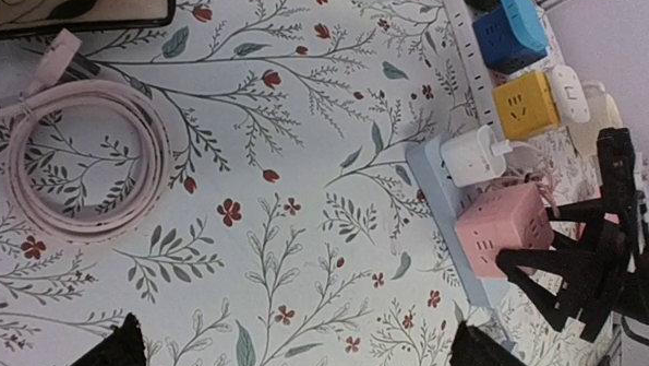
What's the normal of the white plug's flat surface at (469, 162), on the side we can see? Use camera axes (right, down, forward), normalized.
(-0.63, 0.48, -0.60)
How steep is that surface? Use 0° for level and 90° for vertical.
84°
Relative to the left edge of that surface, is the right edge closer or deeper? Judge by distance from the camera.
closer
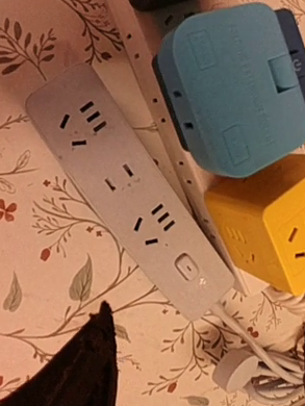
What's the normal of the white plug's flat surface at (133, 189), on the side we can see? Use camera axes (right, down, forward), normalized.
(0.35, 0.16, -0.92)
